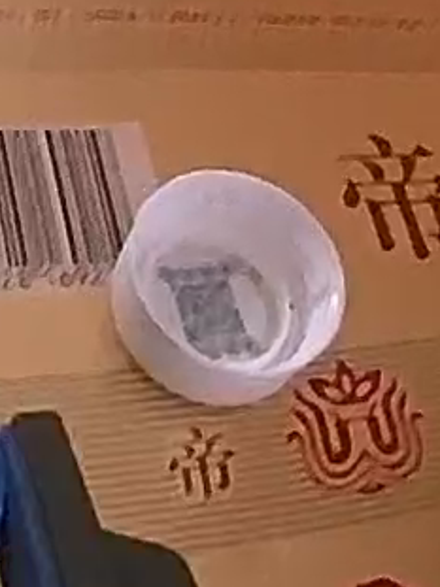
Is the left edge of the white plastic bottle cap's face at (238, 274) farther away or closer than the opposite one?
closer

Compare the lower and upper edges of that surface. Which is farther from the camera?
upper

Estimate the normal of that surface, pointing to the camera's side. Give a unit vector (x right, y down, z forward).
x=0.32, y=-0.25, z=-0.91

